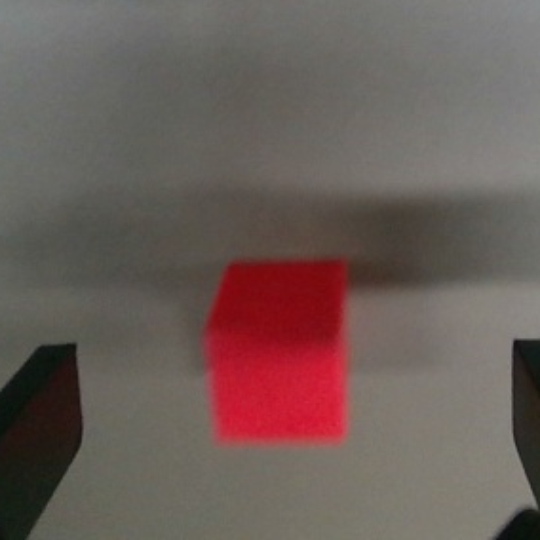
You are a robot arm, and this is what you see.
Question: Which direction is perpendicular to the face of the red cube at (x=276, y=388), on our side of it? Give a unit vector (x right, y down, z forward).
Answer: (-0.14, 0.48, -0.87)

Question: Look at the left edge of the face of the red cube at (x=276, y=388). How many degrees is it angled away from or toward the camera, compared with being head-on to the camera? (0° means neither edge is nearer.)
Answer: 9° away

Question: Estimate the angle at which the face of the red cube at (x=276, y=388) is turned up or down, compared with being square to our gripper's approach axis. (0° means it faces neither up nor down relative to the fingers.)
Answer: 8° down

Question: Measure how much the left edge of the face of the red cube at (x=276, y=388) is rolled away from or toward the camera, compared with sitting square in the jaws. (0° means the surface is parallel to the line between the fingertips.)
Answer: 3° away

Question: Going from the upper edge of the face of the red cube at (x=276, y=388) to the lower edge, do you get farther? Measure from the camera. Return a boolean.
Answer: true

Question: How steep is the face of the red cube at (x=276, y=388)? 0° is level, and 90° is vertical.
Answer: 3°

